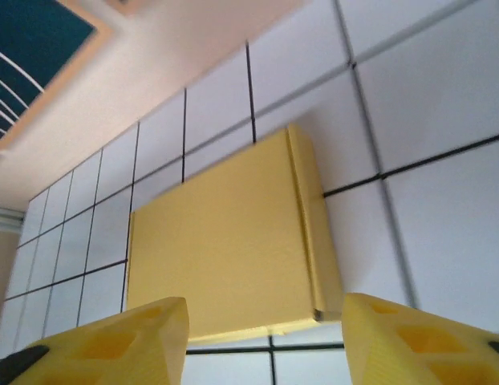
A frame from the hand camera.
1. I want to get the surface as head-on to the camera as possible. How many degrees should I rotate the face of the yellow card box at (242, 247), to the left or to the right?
turn it to the right by 41°
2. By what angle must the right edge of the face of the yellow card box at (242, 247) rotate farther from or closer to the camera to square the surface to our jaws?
turn it farther from the camera by 37°
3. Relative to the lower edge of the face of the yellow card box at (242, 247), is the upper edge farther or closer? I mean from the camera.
farther
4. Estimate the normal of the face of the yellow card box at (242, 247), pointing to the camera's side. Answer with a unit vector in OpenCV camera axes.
x=-0.63, y=-0.29, z=-0.71
